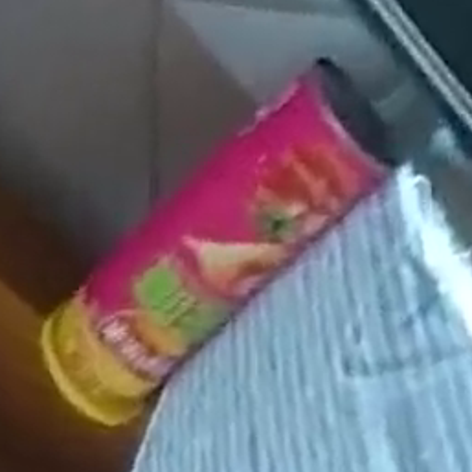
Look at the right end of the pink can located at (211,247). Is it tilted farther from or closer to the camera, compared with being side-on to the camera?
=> Closer.
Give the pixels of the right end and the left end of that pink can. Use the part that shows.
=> (370,106) and (65,398)
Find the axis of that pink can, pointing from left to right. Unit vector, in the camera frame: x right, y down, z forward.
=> x=0.71, y=-0.59, z=-0.40
